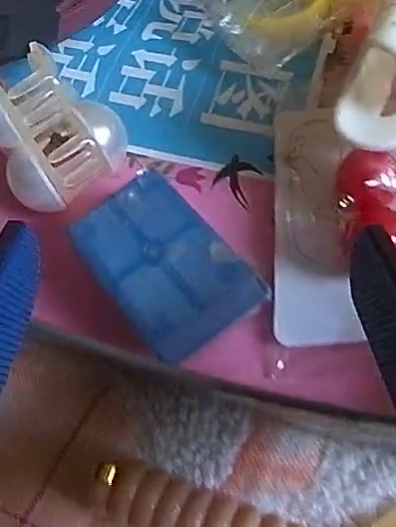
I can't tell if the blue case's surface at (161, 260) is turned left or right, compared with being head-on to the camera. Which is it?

left

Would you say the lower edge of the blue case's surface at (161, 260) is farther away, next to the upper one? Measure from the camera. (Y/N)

N

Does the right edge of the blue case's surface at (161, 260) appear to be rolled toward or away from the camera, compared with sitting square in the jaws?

toward

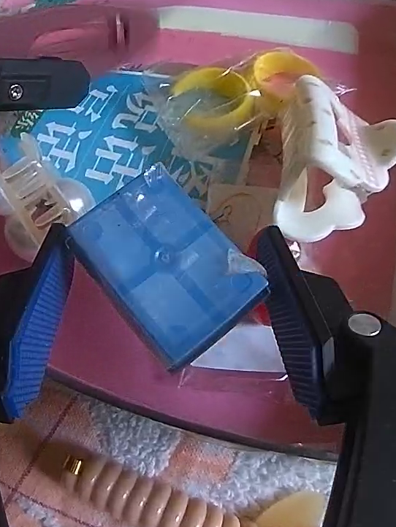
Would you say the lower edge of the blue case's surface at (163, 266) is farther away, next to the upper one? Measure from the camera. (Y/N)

N

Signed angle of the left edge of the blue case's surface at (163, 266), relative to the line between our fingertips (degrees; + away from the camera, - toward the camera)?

2

